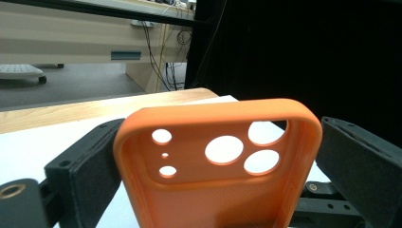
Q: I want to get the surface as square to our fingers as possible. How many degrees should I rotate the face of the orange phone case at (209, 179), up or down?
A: turn it 15 degrees up
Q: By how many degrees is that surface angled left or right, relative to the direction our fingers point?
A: 3 degrees right
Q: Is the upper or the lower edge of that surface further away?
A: lower
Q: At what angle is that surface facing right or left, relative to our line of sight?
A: 7 degrees right
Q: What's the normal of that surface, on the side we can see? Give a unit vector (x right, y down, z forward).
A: (0.04, 0.53, -0.85)
